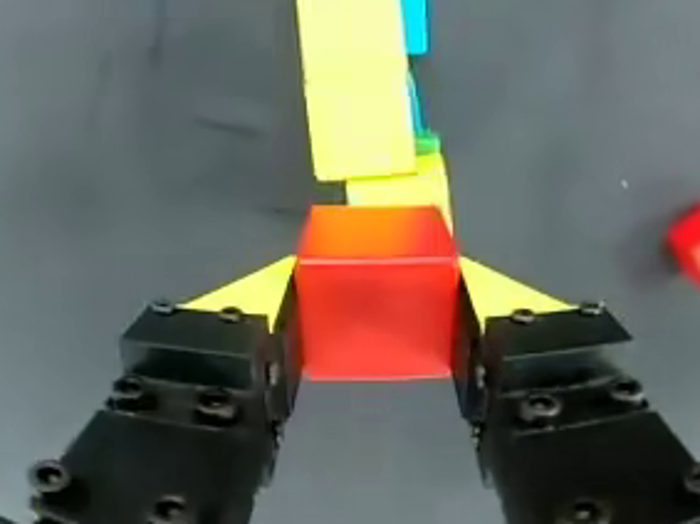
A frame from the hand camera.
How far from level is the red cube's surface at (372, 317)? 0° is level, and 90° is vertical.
7°

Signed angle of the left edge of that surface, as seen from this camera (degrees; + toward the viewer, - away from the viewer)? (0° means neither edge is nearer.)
-3

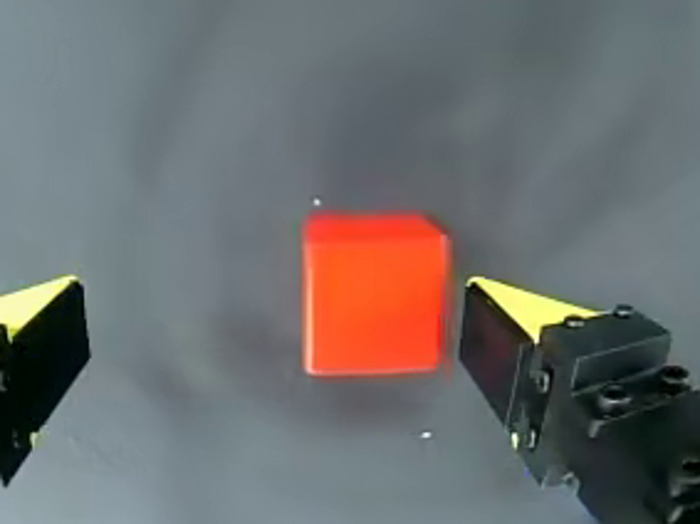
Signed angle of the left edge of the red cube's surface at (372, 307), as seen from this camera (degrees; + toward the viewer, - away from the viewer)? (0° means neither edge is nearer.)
6

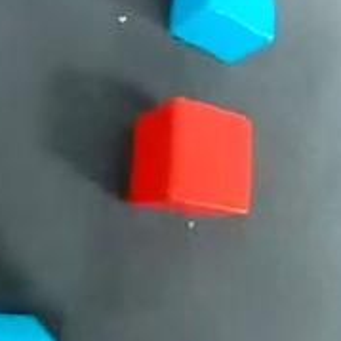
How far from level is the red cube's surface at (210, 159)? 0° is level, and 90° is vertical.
1°

